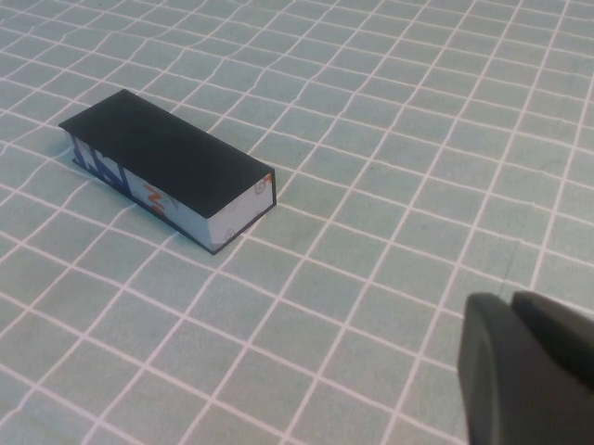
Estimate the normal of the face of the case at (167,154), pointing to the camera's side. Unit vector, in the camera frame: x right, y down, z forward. x=-0.03, y=-0.70, z=-0.72
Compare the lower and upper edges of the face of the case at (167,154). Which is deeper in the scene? the upper edge
